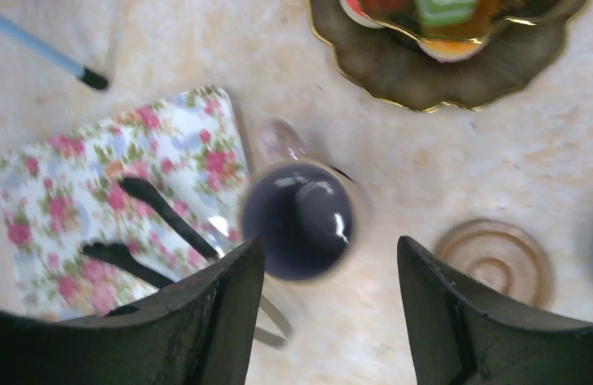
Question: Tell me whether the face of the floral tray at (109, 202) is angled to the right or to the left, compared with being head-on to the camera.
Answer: Left

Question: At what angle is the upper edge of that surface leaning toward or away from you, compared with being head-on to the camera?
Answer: Away by 1 degree

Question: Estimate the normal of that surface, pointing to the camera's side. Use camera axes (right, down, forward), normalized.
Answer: (-0.28, -0.04, -0.96)

